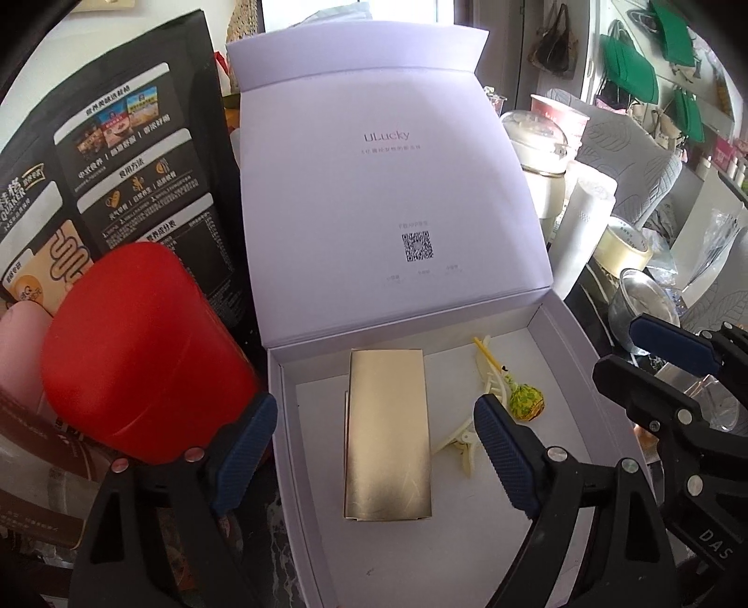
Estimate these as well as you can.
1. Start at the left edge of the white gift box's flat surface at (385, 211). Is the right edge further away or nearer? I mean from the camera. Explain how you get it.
Normal (right, down, forward): (0.11, -0.06, -0.99)
Result: Further away
